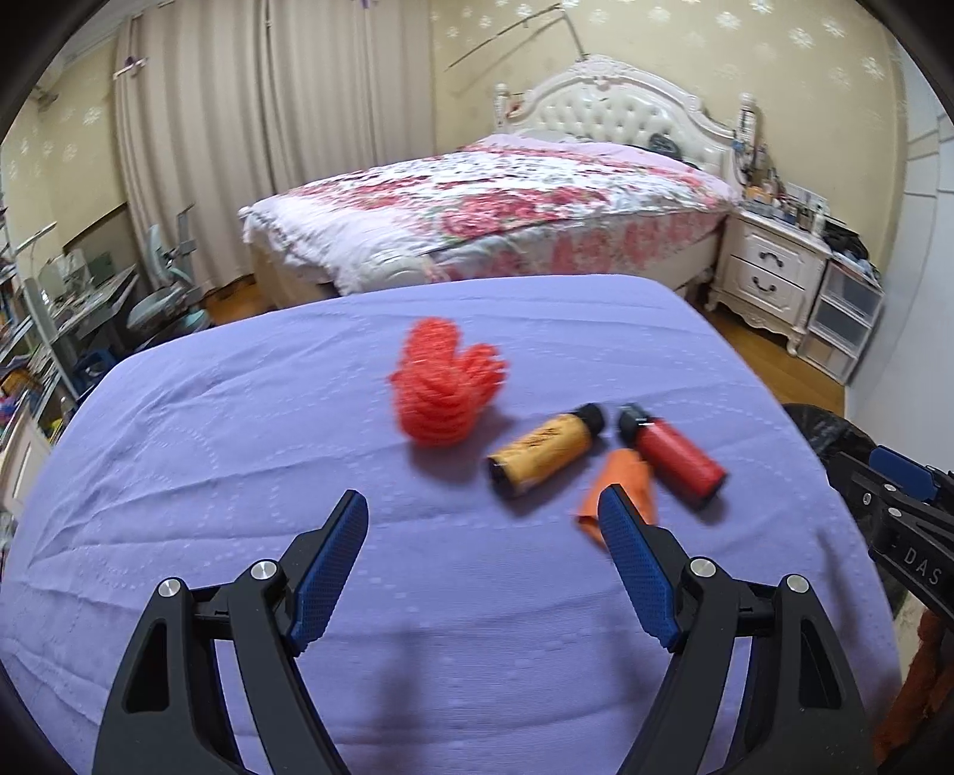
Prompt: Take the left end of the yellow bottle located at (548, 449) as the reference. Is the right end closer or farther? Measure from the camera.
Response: Farther

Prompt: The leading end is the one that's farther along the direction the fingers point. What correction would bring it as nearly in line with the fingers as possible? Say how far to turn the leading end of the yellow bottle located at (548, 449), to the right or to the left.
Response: Turn it left by 58°

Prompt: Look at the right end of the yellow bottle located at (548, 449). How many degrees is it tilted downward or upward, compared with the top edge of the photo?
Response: Up by 33°

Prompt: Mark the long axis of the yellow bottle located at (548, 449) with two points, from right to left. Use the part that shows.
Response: (603, 413) and (492, 484)

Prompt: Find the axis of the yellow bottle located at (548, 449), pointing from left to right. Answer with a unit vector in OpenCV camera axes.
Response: (0.81, -0.38, 0.44)

